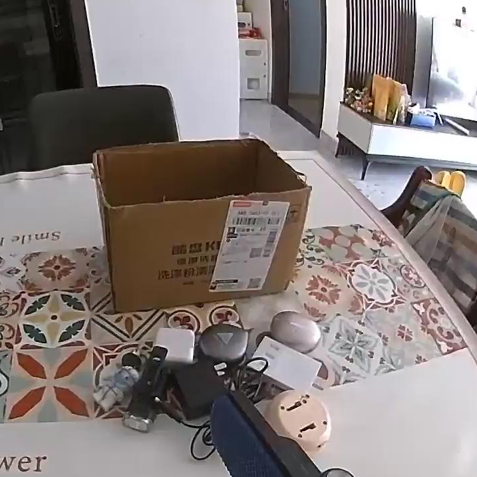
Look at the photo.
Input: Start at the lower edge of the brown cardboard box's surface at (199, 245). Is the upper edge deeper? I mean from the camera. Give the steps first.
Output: Normal (right, down, forward): x=0.32, y=0.59, z=-0.74
Result: no
